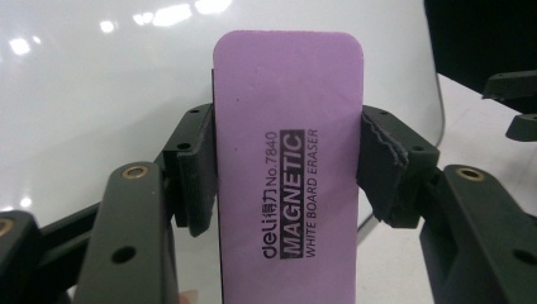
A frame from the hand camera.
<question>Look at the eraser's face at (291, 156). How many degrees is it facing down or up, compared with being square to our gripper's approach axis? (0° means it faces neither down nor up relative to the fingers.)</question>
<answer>13 degrees up</answer>
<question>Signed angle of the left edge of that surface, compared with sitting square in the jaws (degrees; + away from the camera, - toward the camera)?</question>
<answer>-4</answer>
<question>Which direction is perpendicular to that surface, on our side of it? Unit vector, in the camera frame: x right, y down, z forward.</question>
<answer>x=0.06, y=0.08, z=-0.99</answer>
